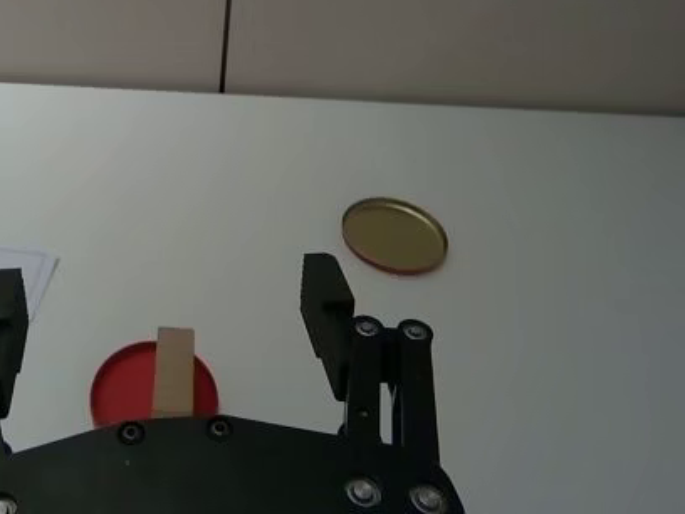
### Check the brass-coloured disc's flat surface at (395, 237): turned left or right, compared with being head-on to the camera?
right

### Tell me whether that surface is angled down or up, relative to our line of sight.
up

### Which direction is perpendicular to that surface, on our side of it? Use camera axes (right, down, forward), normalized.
(0.18, -0.65, -0.74)

